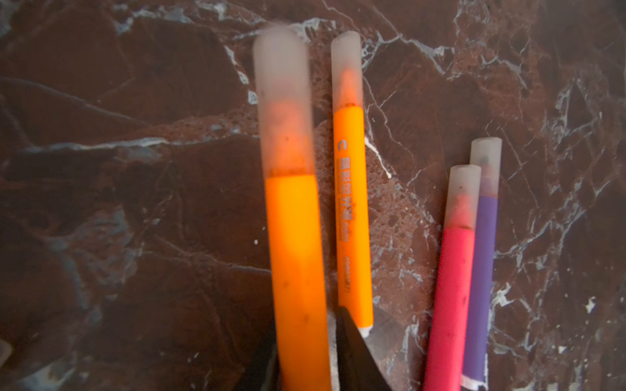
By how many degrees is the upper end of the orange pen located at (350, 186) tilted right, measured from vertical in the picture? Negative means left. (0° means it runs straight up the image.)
-3
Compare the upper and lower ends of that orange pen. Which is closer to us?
Lower.
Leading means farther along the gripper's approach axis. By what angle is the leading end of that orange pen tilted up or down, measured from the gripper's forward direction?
59° up.
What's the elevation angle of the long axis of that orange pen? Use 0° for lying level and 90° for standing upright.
0°.
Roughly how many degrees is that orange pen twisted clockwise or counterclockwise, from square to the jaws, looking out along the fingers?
2° counterclockwise.
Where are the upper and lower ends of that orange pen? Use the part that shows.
(343, 32) and (357, 337)
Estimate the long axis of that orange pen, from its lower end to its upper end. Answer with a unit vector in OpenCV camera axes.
[-0.04, -1.00, 0.08]
